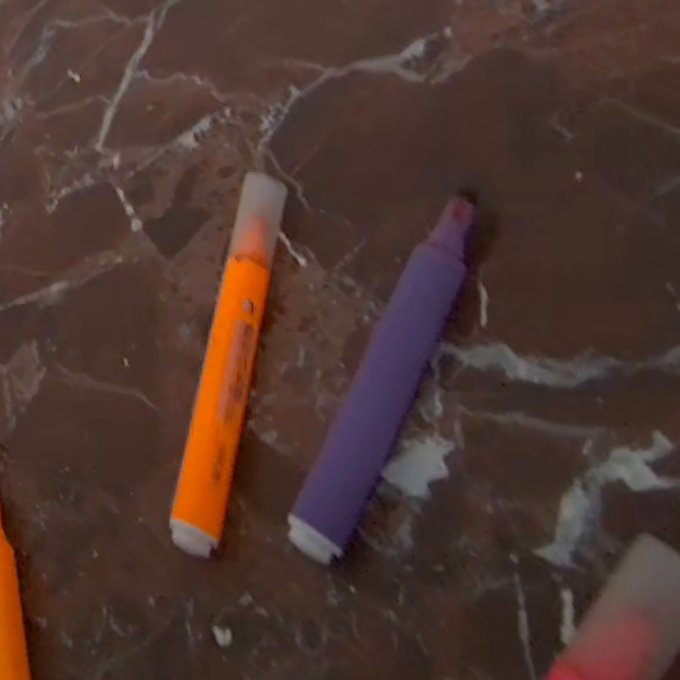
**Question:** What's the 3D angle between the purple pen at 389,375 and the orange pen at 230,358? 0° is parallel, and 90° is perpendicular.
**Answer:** 17°.

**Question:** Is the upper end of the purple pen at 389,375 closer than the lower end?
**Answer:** No.

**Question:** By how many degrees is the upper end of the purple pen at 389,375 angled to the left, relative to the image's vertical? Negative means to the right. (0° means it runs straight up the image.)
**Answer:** -24

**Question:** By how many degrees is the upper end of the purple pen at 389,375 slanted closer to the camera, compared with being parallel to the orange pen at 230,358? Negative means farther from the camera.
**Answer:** 9

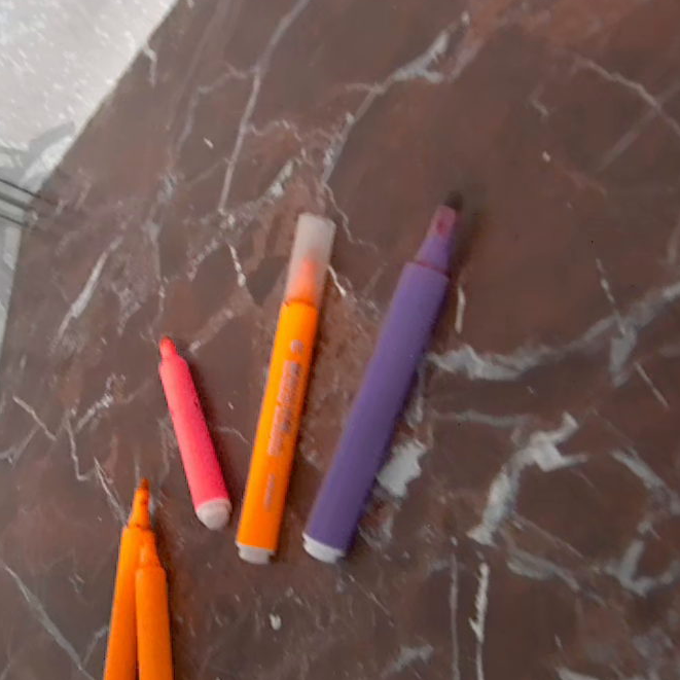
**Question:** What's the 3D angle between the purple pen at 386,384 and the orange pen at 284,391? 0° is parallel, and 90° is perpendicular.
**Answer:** 17°.

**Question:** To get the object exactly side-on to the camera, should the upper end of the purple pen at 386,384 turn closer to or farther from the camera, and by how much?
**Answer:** 0°.

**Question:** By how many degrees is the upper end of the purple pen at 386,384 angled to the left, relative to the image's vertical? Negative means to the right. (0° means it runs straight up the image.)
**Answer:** -21

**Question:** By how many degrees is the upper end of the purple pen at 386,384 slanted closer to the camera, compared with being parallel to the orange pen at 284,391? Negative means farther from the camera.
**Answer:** 13

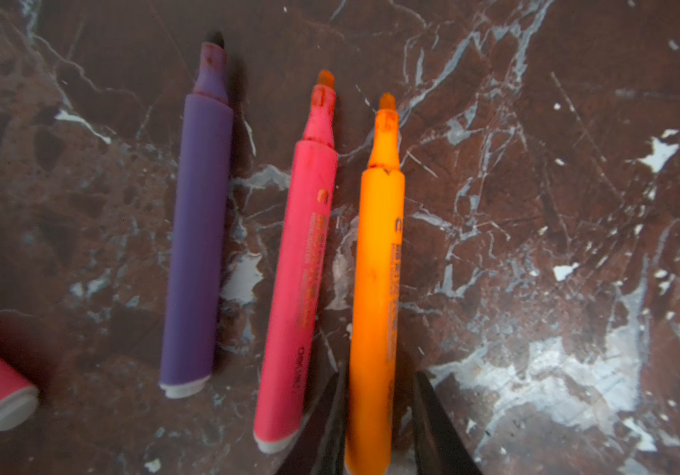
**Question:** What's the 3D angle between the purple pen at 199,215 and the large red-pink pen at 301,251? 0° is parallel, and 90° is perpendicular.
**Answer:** 5°.

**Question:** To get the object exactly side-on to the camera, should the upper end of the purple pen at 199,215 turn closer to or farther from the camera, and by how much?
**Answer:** Turn it 2° closer to the camera.

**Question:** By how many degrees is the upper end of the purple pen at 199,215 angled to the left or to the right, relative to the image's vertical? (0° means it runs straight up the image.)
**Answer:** 5° to the right.

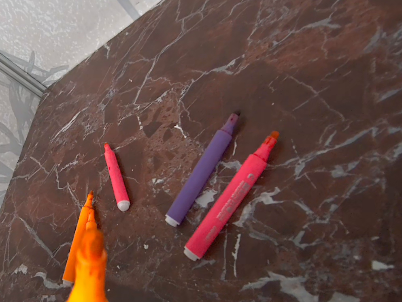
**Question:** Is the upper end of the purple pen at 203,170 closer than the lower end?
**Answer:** No.

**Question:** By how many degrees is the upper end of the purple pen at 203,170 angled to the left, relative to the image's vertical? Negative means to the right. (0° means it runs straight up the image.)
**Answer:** -31

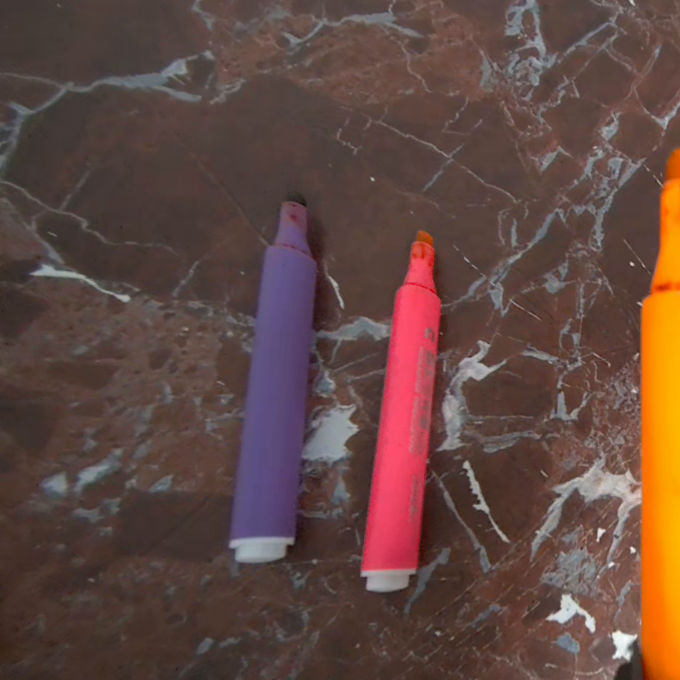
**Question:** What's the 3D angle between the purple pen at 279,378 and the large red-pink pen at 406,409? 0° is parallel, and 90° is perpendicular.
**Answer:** 4°.

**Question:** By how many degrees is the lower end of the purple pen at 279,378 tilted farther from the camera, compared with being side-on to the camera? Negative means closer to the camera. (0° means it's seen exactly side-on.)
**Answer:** -20

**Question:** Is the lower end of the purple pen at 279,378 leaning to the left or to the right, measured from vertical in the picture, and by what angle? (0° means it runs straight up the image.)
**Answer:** 5° to the left.

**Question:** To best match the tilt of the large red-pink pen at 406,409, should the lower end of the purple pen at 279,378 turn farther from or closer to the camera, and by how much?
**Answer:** Turn it 1° farther from the camera.

